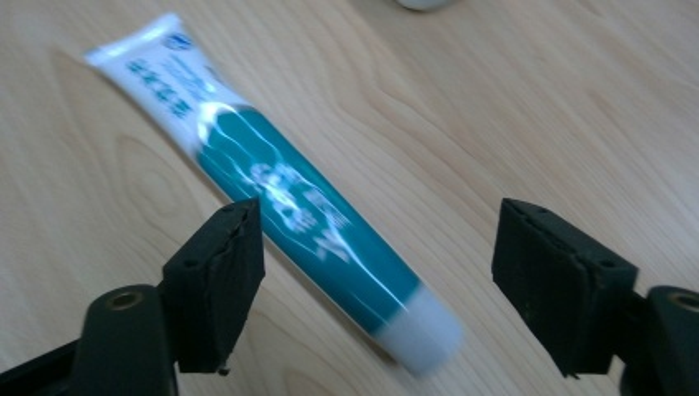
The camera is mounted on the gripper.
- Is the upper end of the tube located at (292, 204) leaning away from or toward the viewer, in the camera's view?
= away
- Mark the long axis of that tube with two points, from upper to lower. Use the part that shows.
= (118, 28) and (447, 360)
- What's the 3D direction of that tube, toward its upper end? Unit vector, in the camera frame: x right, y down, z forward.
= (-0.71, -0.69, 0.16)
